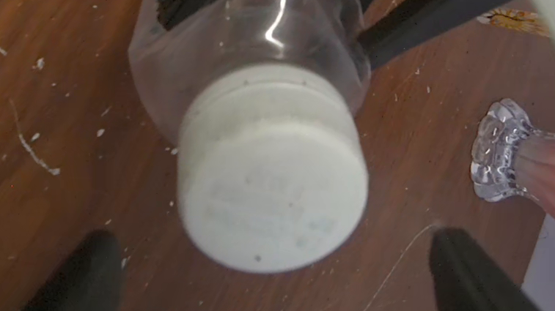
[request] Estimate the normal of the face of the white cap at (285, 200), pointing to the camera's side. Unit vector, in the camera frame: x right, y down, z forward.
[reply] (0.12, 0.58, -0.80)
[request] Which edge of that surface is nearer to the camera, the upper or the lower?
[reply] upper
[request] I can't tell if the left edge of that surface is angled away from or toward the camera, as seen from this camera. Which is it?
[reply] toward
